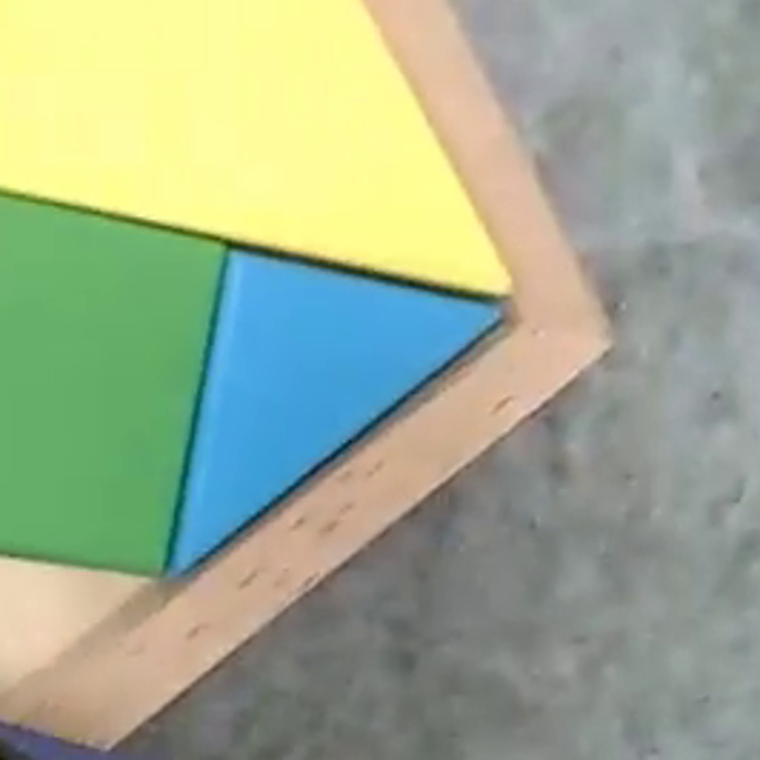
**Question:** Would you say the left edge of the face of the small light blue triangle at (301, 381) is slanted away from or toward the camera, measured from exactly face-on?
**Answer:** toward

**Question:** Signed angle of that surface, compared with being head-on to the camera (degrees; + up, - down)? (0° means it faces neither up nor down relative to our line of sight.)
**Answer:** -4

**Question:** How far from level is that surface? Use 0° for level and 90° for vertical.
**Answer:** 1 degree

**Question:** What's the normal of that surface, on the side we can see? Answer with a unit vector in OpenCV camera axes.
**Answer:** [0.56, 0.07, -0.83]

